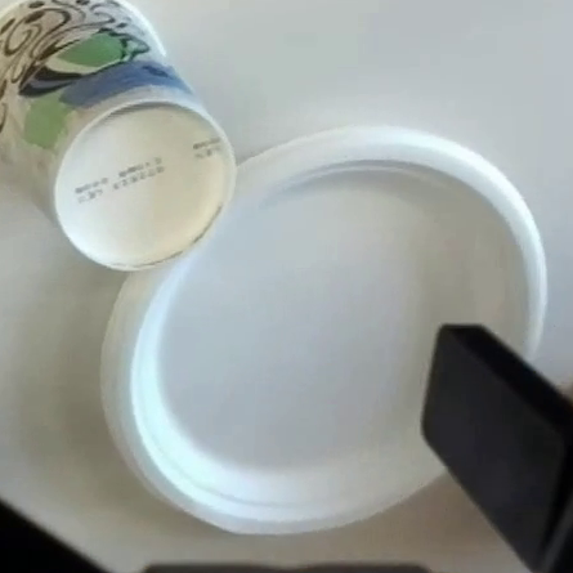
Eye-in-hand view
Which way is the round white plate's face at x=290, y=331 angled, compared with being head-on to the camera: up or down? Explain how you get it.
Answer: Normal (right, down, forward): (0.42, 0.45, -0.79)
Result: down
